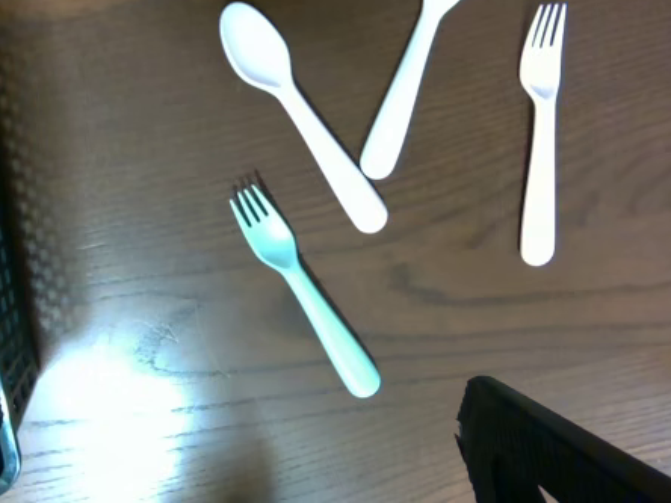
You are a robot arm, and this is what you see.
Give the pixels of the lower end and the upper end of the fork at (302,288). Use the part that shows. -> (372,394) and (238,190)
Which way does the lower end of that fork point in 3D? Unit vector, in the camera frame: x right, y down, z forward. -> (0.50, 0.81, 0.31)
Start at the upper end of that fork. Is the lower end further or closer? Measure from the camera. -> further
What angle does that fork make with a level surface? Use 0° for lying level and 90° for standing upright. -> 0°
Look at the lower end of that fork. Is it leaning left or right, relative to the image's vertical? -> right
